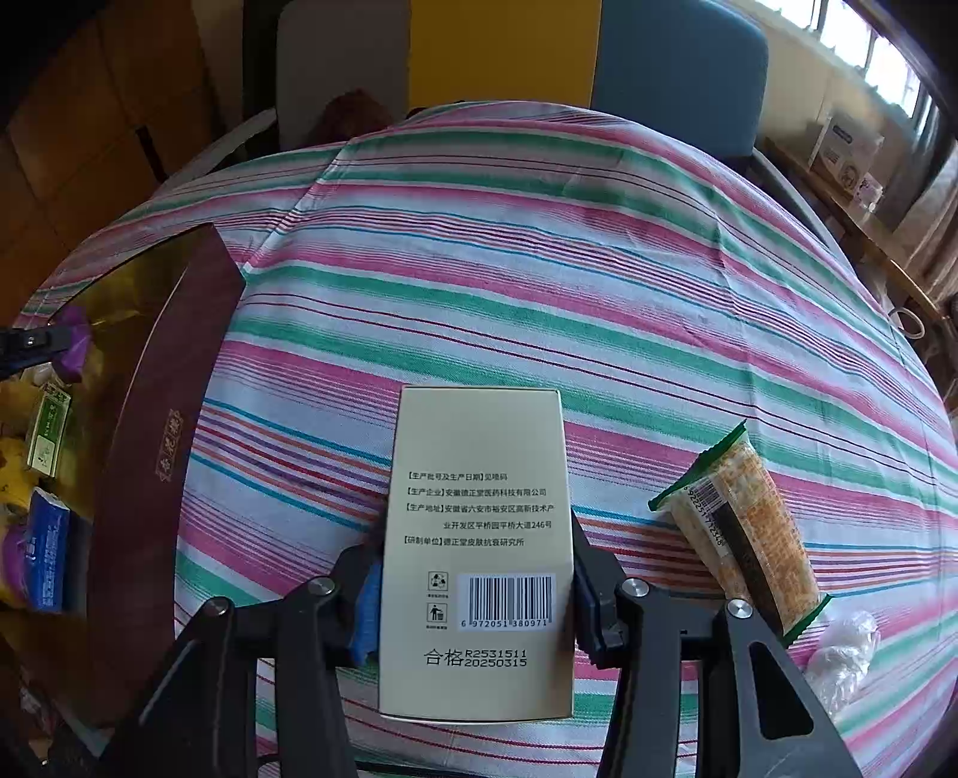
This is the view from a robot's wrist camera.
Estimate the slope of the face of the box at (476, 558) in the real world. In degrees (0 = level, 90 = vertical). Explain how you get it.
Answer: Normal (right, down, forward): (0.00, -0.53, -0.85)
Up: (0.05, -0.52, -0.85)
Result: 3 degrees
